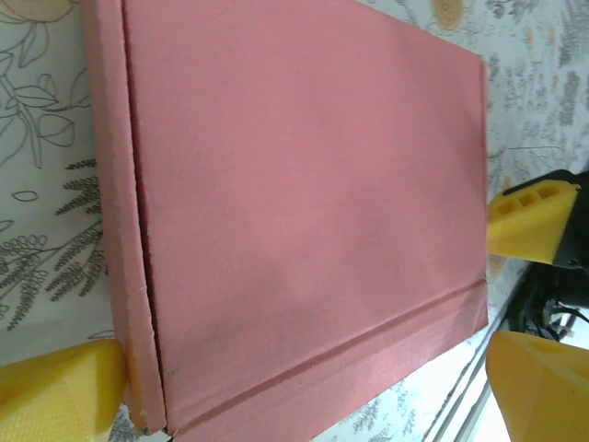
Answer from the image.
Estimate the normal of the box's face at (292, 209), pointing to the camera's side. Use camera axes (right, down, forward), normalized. (0.61, 0.04, -0.79)
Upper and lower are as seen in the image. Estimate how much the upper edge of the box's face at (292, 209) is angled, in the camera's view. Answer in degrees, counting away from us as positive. -1
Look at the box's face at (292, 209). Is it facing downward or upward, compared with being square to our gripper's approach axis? Up.
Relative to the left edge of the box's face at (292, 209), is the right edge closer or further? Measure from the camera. Further.
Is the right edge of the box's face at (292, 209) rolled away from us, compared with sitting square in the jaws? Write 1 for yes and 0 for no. 1
